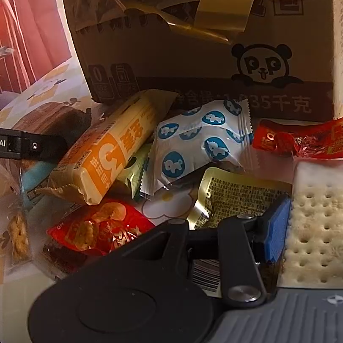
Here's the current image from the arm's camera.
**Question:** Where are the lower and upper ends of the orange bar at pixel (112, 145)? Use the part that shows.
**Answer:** (60, 208) and (169, 86)

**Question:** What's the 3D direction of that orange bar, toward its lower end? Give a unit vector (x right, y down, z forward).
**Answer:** x=-0.47, y=0.66, z=-0.59

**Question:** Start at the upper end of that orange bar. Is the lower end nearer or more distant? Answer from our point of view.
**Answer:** Nearer.

